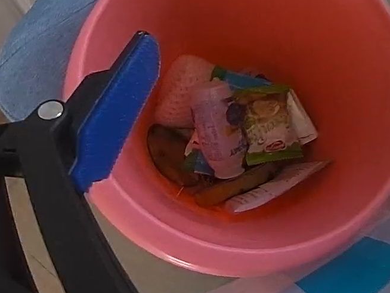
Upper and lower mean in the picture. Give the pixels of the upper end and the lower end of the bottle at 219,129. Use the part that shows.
208,80 and 232,178
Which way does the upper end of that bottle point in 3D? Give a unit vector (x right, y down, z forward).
[-0.21, -0.91, -0.35]
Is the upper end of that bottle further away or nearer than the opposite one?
Nearer.
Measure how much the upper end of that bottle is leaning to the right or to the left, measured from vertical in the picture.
To the left by 14°.
